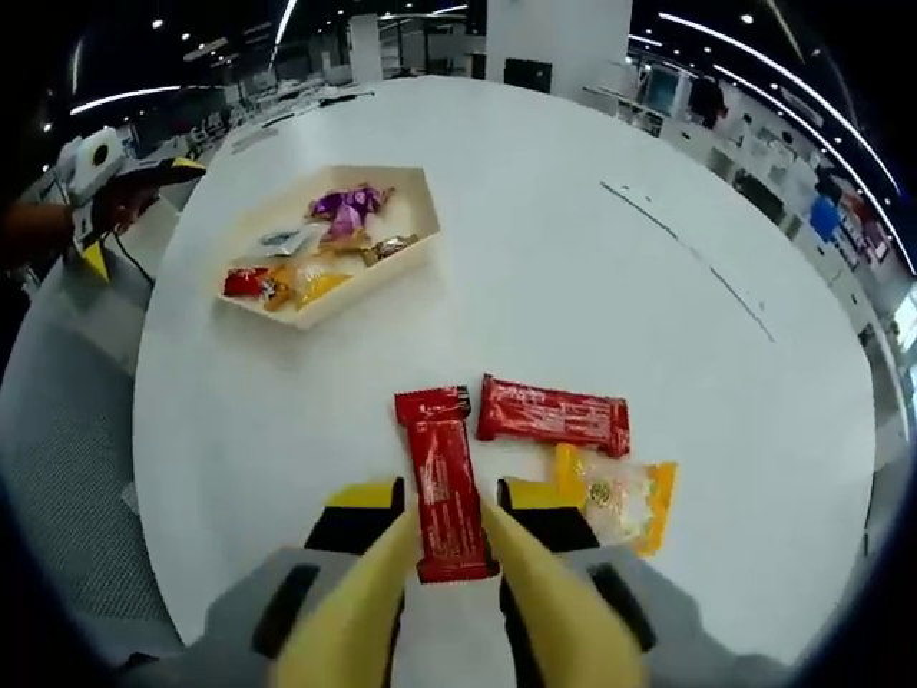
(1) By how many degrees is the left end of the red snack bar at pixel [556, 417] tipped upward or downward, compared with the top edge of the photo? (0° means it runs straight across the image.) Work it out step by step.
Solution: Ends: left [478, 405]; right [634, 427]
Result: up by 8°
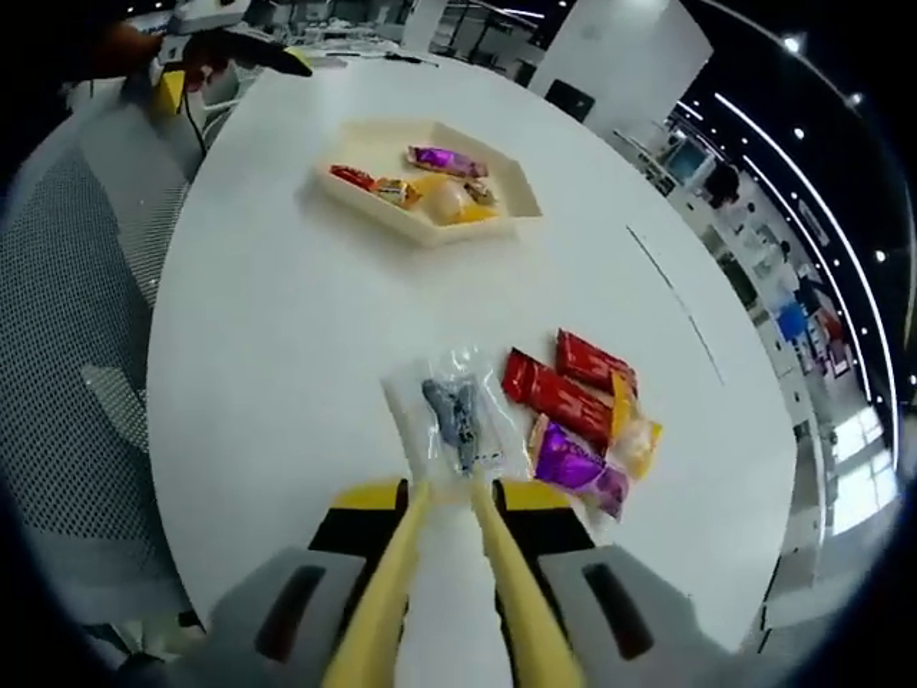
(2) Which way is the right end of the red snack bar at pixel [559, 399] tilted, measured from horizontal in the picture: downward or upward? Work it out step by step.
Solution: Ends: right [617, 431]; left [502, 367]
Result: down
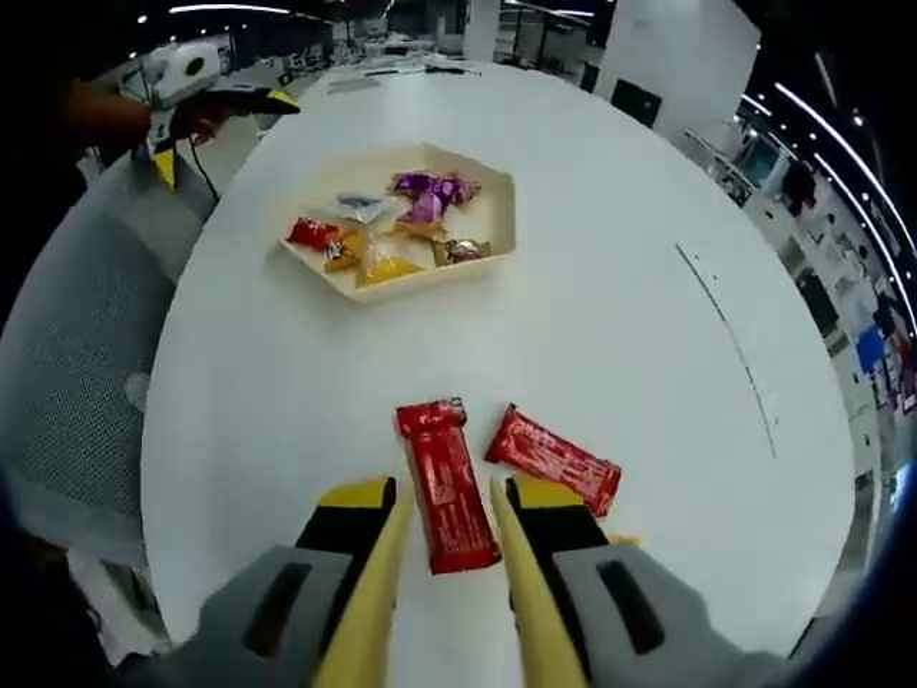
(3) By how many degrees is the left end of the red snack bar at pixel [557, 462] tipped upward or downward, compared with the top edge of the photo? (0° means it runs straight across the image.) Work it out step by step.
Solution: Ends: left [494, 429]; right [619, 492]
Result: up by 27°
